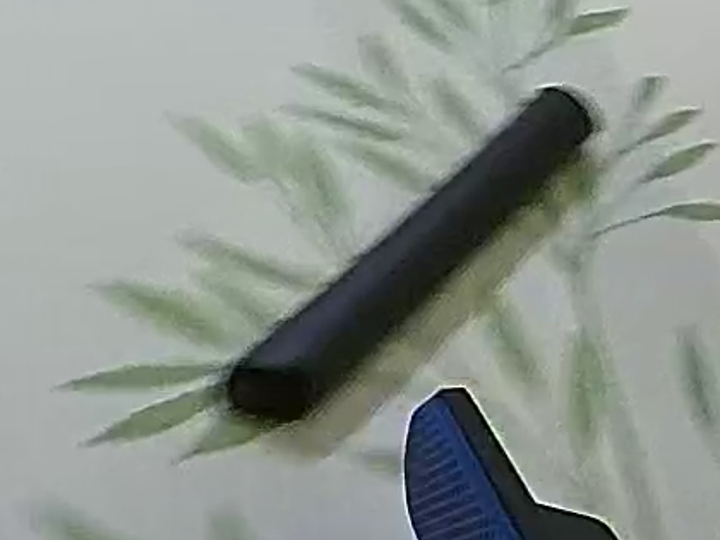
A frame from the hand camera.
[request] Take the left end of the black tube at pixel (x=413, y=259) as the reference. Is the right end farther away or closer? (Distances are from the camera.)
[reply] farther away
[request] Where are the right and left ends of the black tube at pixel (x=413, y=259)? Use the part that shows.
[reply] (x=580, y=96) and (x=239, y=415)
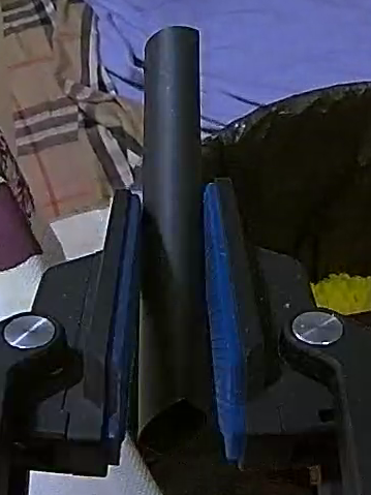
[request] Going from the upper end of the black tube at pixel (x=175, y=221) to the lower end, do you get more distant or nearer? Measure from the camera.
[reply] nearer
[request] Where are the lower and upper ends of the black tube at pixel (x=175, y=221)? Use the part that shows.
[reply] (x=180, y=413) and (x=170, y=27)
